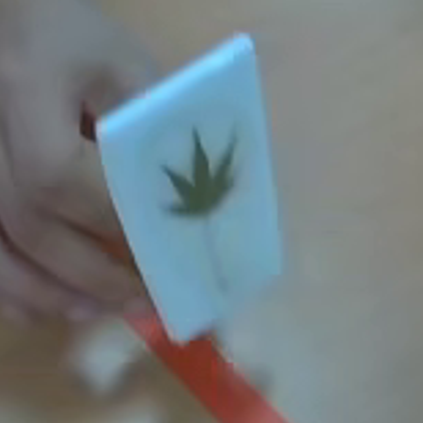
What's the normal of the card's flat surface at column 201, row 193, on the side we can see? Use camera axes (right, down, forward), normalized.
x=0.65, y=0.44, z=-0.61
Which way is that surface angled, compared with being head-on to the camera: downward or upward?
Downward.
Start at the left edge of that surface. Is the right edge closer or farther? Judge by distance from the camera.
Farther.
